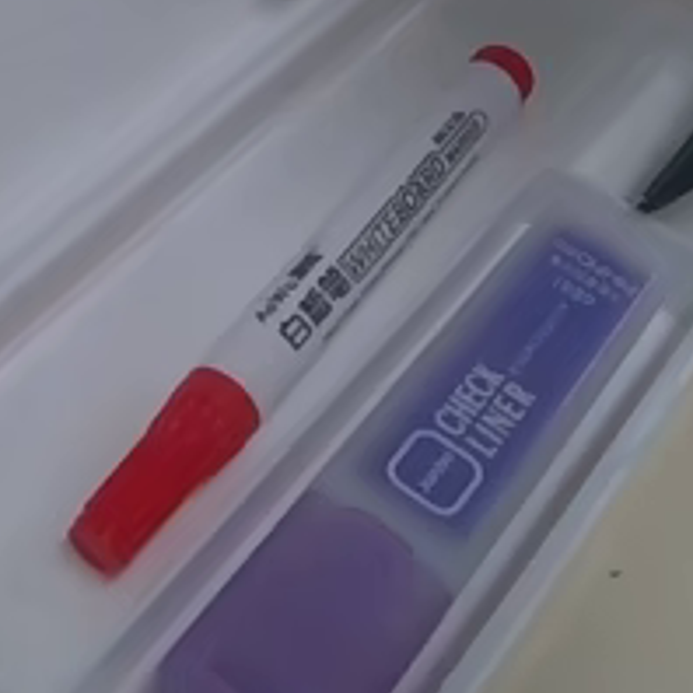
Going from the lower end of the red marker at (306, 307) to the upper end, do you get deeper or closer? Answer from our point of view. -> deeper
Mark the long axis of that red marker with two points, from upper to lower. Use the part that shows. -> (521, 55) and (88, 561)
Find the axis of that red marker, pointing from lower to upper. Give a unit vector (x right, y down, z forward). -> (0.52, -0.64, 0.56)
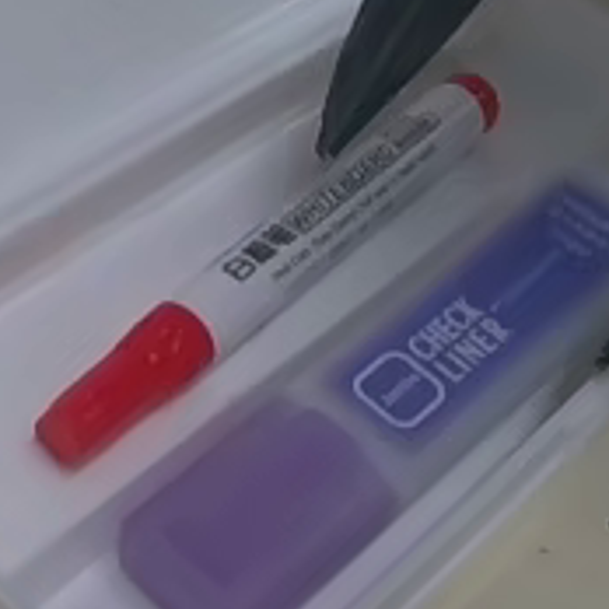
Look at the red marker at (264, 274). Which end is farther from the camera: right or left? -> right
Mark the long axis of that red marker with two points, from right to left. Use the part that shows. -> (489, 83) and (51, 455)
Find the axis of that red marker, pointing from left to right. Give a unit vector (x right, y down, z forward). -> (0.56, -0.51, 0.65)
